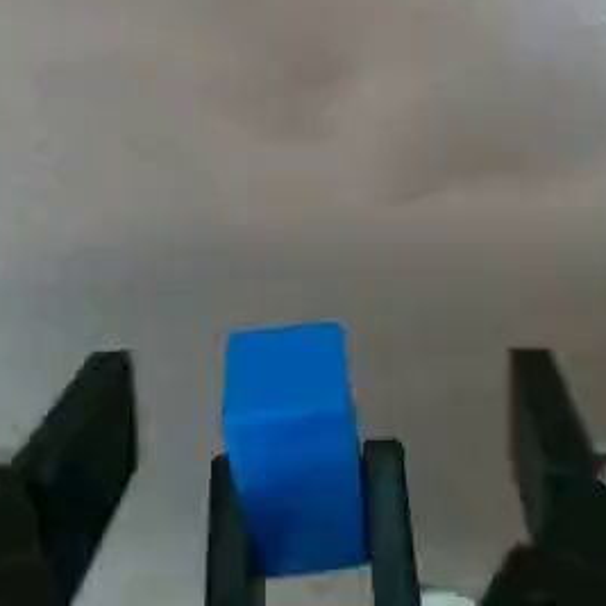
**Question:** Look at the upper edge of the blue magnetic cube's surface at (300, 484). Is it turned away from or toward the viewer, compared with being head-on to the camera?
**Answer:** toward

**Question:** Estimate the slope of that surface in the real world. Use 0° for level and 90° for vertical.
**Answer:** 10 deg

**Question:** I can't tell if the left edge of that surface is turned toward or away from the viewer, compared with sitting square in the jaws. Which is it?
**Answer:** toward

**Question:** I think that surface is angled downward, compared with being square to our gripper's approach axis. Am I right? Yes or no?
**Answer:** yes

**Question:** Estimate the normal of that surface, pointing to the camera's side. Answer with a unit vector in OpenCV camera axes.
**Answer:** (0.09, 0.52, -0.85)

